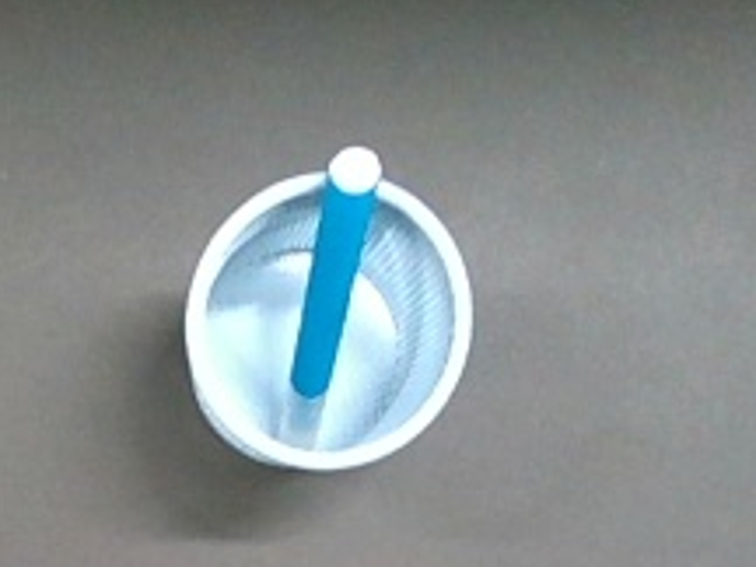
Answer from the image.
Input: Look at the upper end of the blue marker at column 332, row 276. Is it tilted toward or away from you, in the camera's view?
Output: Toward.
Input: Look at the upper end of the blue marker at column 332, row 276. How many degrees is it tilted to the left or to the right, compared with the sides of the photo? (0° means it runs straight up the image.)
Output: 13 degrees right.
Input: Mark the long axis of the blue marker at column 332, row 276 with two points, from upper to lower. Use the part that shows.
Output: column 361, row 147 and column 305, row 397
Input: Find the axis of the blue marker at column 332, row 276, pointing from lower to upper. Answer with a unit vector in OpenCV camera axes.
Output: [0.17, -0.69, -0.70]
